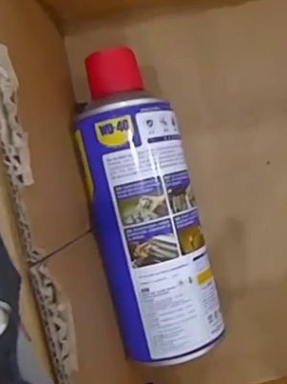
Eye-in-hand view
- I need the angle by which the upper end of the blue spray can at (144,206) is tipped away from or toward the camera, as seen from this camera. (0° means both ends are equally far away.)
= Toward the camera by 3 degrees
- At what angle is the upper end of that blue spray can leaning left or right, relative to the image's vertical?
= Left by 13 degrees
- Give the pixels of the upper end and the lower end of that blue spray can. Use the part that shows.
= (110,48) and (180,364)
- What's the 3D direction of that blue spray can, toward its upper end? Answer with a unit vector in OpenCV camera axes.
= x=-0.21, y=-0.98, z=-0.01
